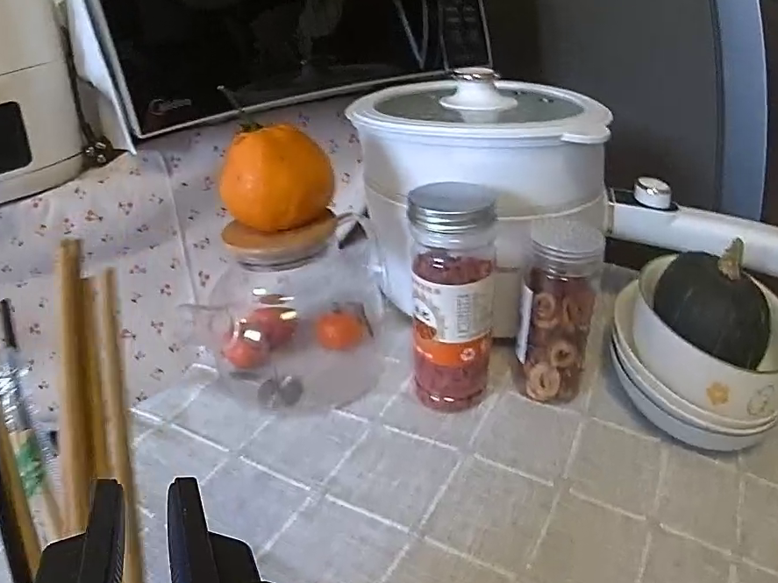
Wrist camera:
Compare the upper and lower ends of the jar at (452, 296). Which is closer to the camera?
upper

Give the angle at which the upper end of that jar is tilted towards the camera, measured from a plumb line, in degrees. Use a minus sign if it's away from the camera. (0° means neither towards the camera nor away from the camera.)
-4

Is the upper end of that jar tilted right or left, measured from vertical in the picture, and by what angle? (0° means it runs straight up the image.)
0°

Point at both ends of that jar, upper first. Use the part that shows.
(447, 182) and (449, 411)

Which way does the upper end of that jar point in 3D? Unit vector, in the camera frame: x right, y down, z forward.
[-0.05, -0.90, -0.43]

